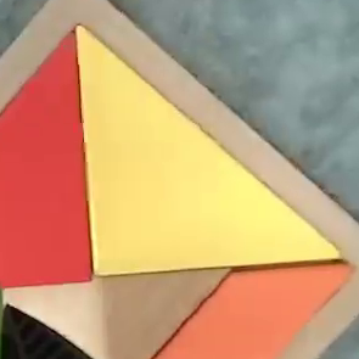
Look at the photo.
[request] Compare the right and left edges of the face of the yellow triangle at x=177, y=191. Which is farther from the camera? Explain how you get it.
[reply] Normal (right, down, forward): [0.28, -0.04, -0.96]
Result: The right edge.
